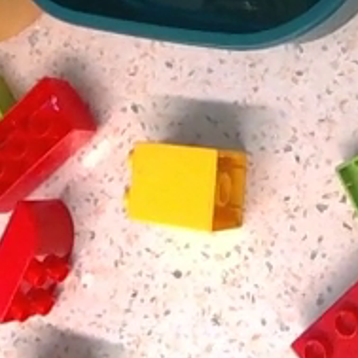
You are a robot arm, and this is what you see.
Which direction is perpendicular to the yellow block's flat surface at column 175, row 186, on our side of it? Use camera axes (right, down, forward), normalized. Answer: [-0.45, 0.02, -0.89]
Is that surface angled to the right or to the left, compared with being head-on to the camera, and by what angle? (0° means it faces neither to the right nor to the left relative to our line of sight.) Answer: 27 degrees to the left
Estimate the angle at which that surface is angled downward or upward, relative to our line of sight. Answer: 2 degrees downward
